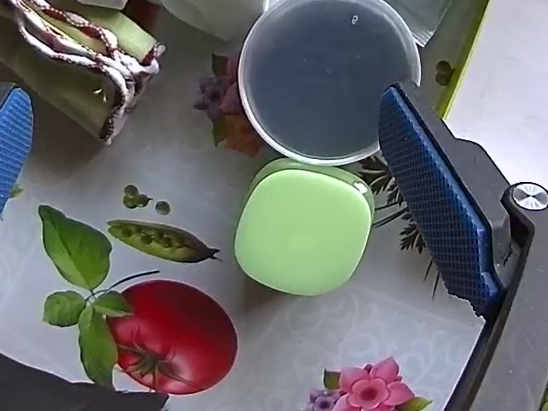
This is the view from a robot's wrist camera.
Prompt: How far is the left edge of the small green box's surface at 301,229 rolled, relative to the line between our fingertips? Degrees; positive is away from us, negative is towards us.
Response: 13

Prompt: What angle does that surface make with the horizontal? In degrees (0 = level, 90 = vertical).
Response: 0°

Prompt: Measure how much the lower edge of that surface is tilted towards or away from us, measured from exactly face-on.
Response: away by 8°

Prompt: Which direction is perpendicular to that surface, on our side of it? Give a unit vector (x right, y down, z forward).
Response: (-0.08, 0.09, -0.99)

